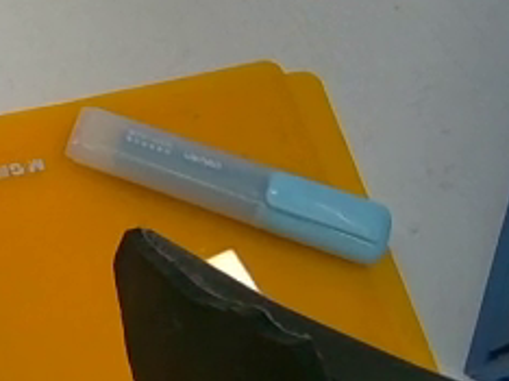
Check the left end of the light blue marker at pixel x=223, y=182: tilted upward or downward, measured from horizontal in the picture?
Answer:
Up.
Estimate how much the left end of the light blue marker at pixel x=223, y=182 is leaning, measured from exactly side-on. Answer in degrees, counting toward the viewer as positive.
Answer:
3
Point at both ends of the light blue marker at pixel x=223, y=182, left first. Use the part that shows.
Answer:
x=73, y=129 and x=391, y=241
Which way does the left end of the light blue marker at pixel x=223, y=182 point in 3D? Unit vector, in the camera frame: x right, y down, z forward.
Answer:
(-0.93, -0.34, -0.09)
